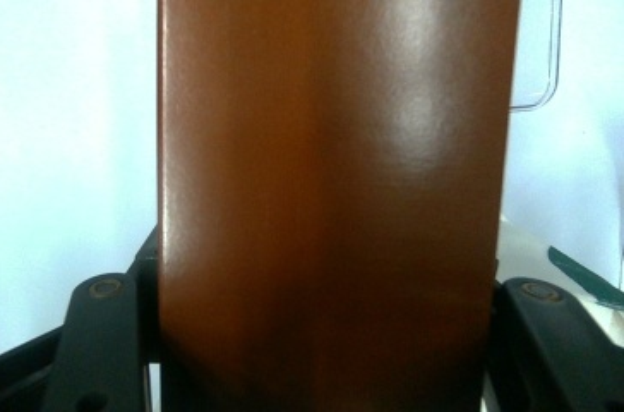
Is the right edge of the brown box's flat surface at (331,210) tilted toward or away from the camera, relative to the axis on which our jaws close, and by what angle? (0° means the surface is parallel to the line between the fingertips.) Toward by 2°.
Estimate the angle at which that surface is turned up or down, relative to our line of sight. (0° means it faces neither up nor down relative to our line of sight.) Down by 9°.
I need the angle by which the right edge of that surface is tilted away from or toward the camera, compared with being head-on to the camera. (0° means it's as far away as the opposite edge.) Away by 9°.
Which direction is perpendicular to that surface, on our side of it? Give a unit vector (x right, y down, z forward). x=0.11, y=0.15, z=-0.98
